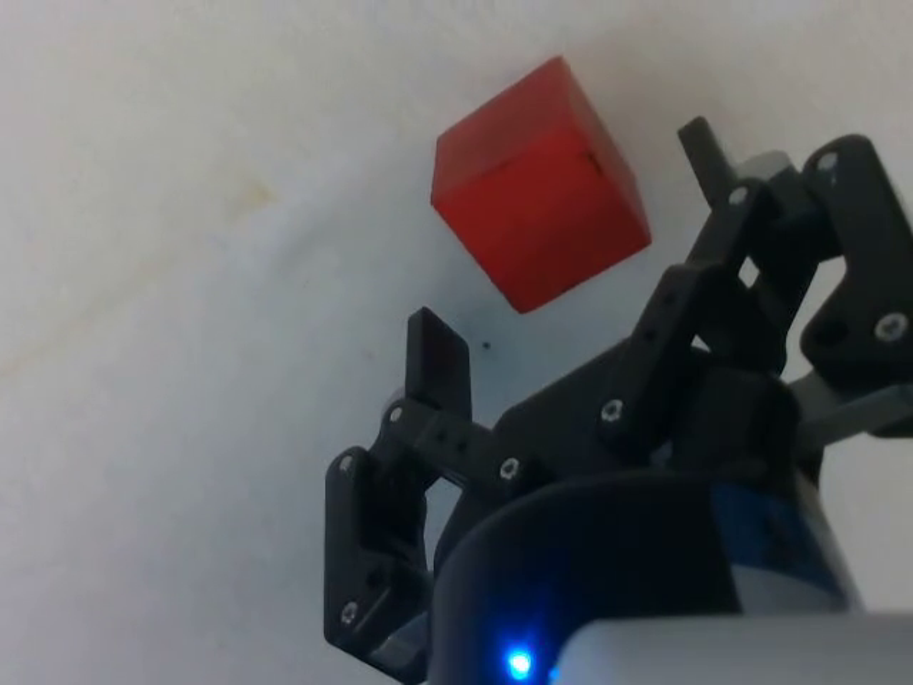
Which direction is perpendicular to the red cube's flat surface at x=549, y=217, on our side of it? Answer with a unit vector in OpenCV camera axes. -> (-0.04, 0.63, -0.78)
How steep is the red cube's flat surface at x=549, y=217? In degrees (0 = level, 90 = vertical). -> 4 degrees.
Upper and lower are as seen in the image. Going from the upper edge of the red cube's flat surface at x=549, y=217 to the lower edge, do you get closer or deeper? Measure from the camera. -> Deeper.
